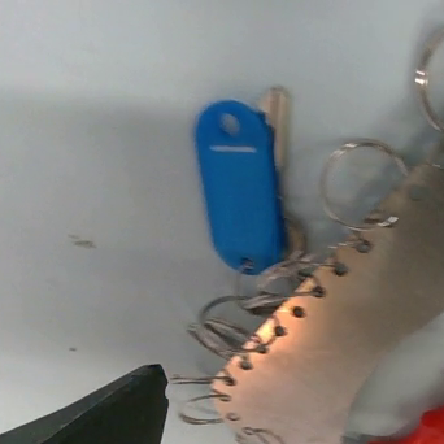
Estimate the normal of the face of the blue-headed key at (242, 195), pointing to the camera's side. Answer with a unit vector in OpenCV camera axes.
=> [-0.38, 0.41, -0.83]
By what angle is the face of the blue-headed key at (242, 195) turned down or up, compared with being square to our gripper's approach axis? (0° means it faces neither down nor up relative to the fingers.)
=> 17 degrees up
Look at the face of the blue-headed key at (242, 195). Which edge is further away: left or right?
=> left
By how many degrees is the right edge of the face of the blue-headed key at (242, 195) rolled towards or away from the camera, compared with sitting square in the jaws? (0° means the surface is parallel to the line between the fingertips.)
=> 13 degrees towards
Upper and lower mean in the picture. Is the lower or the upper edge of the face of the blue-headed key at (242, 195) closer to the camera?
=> upper
